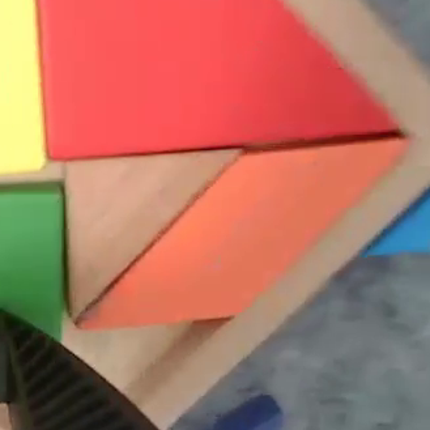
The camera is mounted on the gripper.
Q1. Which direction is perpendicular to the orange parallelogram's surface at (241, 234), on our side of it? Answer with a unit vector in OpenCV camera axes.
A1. x=0.38, y=0.34, z=-0.86

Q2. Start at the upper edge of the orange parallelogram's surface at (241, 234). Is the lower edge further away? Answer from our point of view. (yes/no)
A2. yes

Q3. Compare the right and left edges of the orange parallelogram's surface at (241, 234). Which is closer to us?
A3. left

